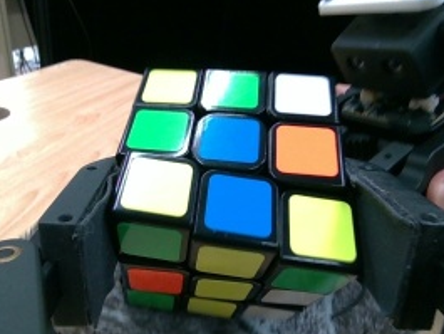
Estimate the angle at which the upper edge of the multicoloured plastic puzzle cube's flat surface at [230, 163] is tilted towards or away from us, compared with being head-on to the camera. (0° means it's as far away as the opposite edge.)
away from us by 34°
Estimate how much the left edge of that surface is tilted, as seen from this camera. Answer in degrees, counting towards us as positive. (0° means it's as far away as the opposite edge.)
4
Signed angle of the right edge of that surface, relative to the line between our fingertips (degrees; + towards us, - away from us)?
2
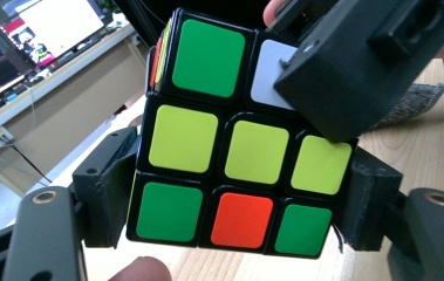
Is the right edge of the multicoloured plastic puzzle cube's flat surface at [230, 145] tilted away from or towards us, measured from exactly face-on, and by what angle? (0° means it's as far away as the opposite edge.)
away from us by 9°
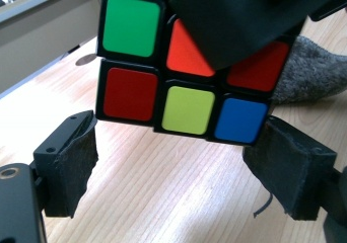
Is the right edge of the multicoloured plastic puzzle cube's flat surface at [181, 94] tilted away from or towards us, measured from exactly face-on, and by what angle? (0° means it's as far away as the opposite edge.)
away from us by 9°
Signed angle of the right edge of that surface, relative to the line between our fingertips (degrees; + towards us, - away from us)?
-1
